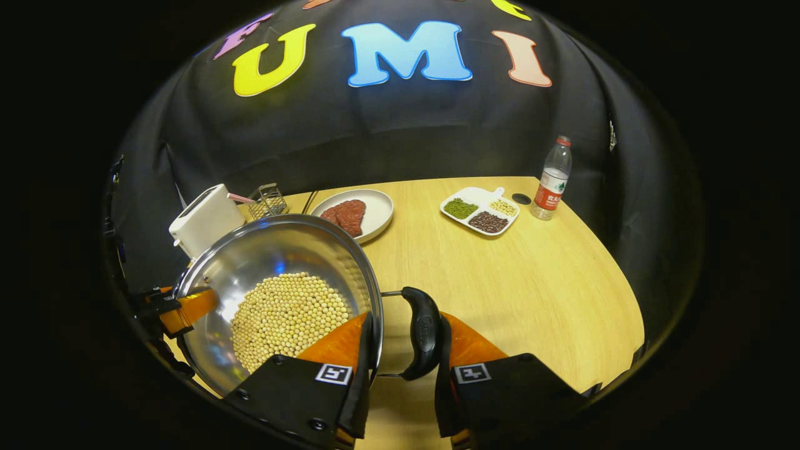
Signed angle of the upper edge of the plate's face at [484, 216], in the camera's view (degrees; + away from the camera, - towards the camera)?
51
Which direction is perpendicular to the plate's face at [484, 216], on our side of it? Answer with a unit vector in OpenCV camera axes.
(-0.13, -0.74, -0.66)
